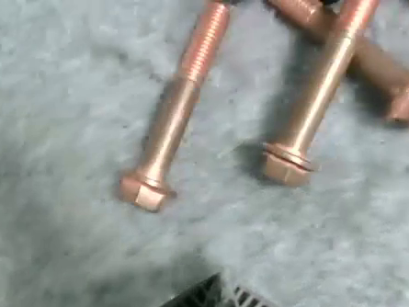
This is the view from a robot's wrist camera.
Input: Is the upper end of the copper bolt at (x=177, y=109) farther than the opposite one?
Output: yes
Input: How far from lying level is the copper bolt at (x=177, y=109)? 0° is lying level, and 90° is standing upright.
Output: 0°
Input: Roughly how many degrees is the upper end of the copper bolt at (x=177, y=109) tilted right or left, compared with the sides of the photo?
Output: right by 22°
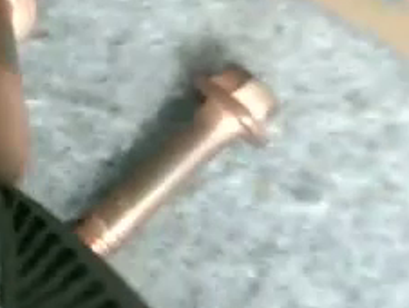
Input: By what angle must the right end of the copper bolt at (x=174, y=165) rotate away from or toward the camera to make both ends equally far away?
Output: turn it toward the camera by 2°
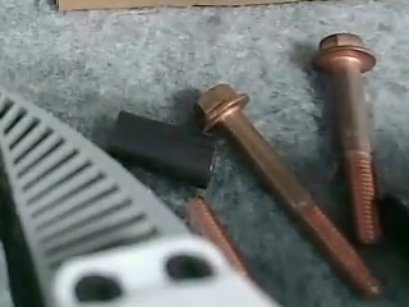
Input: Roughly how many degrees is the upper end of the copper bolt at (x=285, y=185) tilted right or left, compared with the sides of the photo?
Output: left by 39°
